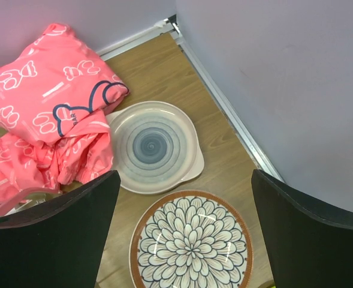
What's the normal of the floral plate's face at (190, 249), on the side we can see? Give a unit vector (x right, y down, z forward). (-0.05, -0.28, -0.96)
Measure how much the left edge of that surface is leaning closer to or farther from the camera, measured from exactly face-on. 0 degrees
